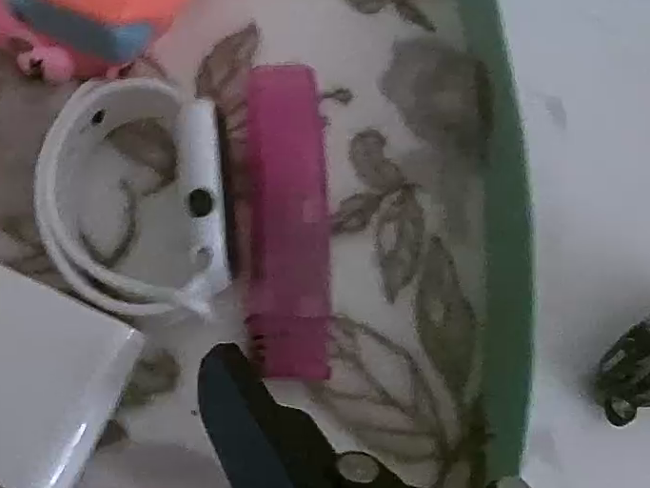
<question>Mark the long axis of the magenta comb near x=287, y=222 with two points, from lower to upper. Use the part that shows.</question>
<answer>x=281, y=380 and x=281, y=64</answer>
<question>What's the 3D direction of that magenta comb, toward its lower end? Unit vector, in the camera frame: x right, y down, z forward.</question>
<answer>(0.02, 0.96, -0.28)</answer>
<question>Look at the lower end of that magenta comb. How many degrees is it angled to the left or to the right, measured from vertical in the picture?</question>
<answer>0 degrees</answer>
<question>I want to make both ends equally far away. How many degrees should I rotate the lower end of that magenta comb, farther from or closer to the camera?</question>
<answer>Turn it 20 degrees farther from the camera</answer>
